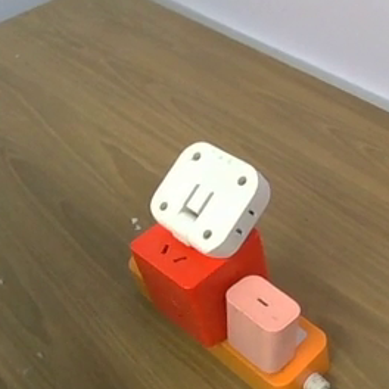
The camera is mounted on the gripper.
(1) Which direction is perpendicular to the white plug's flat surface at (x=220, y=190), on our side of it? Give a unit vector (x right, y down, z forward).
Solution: (-0.54, -0.40, -0.74)
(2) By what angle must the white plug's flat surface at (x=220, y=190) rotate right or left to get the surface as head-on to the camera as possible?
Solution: turn it right by 34 deg
